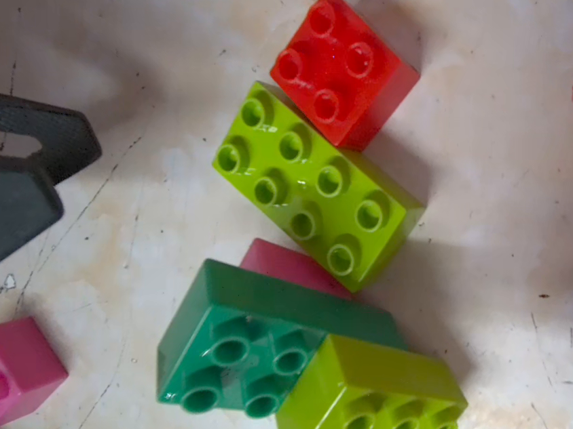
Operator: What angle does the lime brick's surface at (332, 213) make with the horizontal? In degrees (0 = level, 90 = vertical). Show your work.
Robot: Normal (right, down, forward): x=-0.55, y=0.03, z=-0.83
Up: x=-0.55, y=0.05, z=-0.83
Result: 1°.
